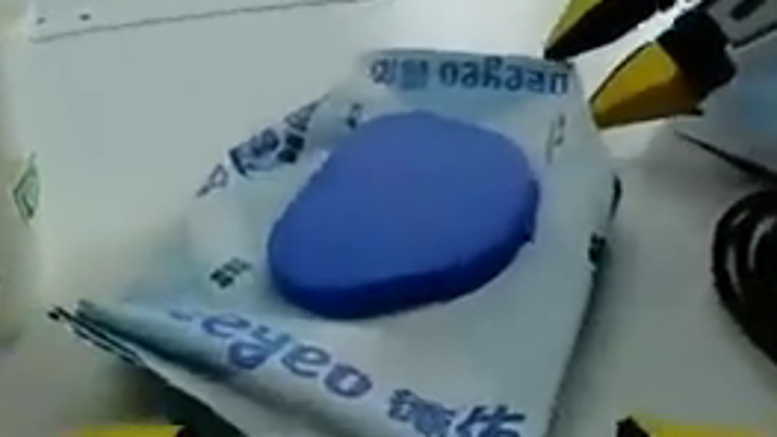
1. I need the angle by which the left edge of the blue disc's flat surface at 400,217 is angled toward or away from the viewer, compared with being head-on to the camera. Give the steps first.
Normal (right, down, forward): [-0.01, -0.83, -0.55]
Result: 1 degree away from the viewer
